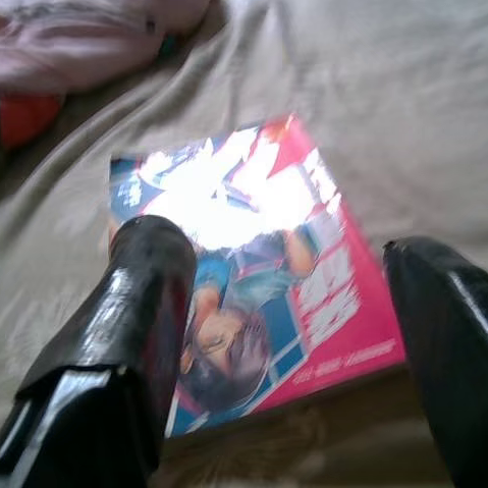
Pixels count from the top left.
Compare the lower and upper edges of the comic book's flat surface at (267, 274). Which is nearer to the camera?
the lower edge
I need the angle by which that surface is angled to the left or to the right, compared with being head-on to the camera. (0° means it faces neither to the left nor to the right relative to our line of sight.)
to the left by 11°
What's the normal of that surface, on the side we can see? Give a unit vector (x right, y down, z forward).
x=-0.20, y=-0.62, z=-0.76
